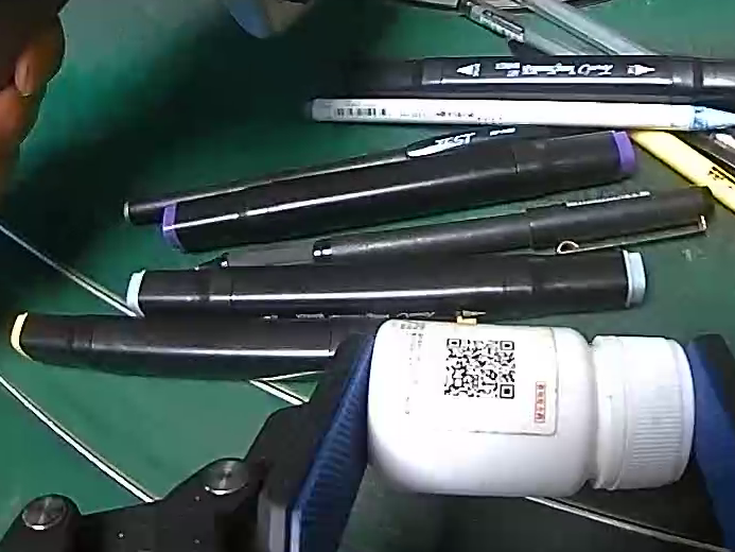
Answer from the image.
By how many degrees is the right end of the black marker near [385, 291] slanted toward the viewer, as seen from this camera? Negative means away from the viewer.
12

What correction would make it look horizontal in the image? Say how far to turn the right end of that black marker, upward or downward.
Turn it down by 1°

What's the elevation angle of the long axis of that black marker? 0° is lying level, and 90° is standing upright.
2°

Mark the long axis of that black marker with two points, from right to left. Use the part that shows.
[645, 279] and [127, 290]

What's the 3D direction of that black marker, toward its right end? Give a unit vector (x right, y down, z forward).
[0.98, -0.03, -0.20]

